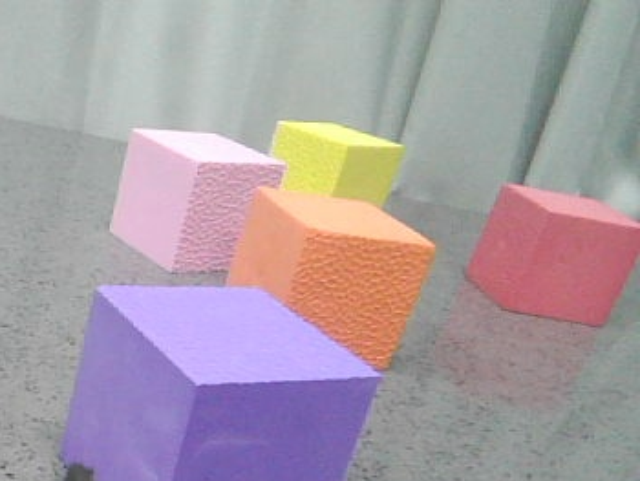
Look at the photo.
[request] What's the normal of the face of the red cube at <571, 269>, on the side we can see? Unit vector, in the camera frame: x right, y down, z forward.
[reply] [0.24, 0.31, -0.92]
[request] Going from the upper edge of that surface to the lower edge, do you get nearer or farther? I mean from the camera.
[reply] Farther.
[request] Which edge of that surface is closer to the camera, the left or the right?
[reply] Left.
